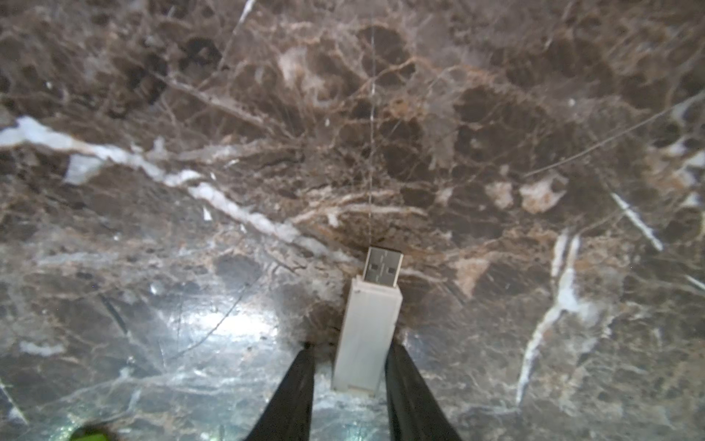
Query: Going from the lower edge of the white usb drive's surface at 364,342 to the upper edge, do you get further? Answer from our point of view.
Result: No.
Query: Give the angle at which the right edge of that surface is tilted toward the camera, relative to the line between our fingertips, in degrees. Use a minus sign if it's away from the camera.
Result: 1
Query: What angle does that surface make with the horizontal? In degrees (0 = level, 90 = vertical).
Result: 3°.
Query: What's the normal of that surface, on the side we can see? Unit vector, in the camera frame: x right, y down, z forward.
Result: x=-0.02, y=0.19, z=-0.98
